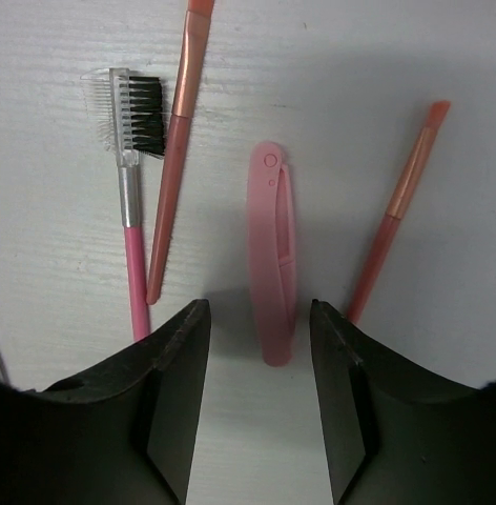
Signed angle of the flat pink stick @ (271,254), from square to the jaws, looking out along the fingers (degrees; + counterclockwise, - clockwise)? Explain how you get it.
Ends: upper (265,142); lower (278,366)
Axis, lower to upper (right, down, forward): [-0.07, -0.96, -0.28]
Fingers: [0.02, -0.76, 0.65]
Result: 4

